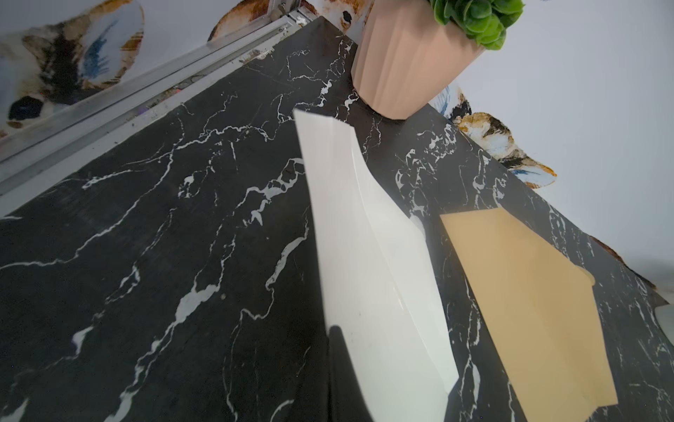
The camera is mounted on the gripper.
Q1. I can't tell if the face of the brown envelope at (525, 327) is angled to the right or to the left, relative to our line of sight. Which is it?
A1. right

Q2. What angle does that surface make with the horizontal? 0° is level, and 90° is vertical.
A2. 2°

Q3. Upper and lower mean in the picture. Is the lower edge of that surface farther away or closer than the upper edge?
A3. closer

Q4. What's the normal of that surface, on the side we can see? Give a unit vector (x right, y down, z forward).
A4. (0.39, -0.41, -0.82)

